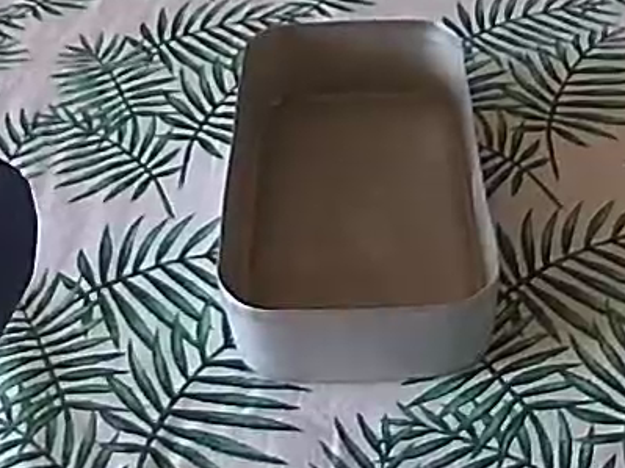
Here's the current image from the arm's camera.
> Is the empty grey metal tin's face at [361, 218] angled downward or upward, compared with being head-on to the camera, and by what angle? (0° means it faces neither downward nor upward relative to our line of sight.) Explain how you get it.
Normal (right, down, forward): (-0.06, -0.66, -0.75)
Result: 42° upward.
